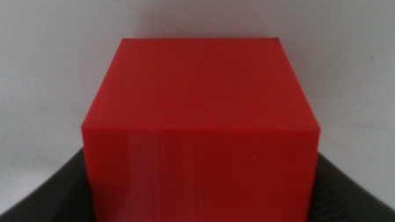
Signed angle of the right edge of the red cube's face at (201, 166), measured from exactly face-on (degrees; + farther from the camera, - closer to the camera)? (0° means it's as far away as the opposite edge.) 1
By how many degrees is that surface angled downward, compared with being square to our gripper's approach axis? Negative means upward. 4
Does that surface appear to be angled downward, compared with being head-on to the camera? yes
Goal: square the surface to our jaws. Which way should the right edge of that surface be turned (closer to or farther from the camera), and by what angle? turn it 2 degrees farther from the camera
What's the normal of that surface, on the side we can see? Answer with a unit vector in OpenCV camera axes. [0.01, 0.51, -0.86]
